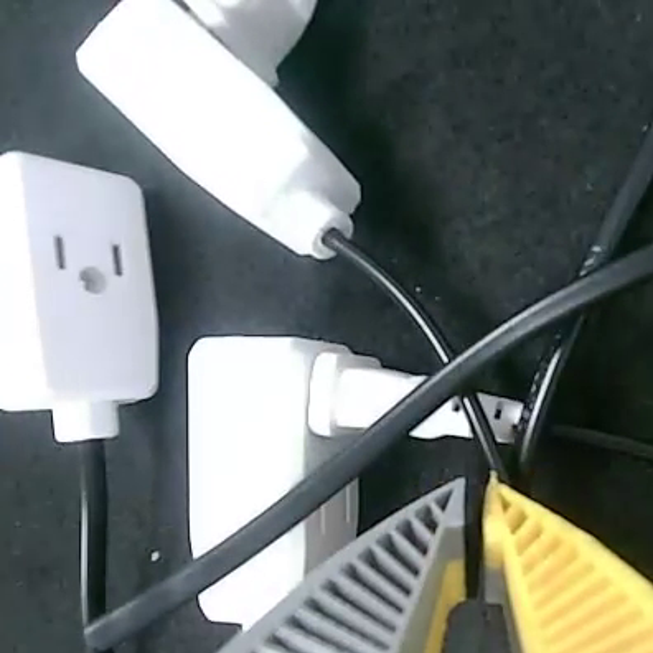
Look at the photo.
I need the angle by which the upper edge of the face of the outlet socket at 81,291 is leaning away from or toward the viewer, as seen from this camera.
Away from the viewer by 9 degrees.

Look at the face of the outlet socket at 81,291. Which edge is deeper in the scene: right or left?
The right edge.

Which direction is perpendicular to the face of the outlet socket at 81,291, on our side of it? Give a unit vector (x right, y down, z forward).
(0.65, -0.11, -0.75)

